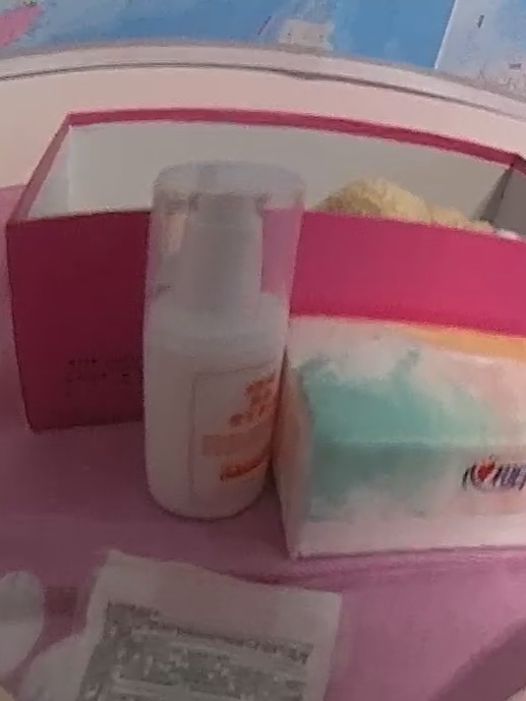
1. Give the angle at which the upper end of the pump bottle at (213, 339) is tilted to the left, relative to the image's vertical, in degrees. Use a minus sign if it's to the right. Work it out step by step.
Ends: upper (235, 162); lower (203, 520)
Result: -5
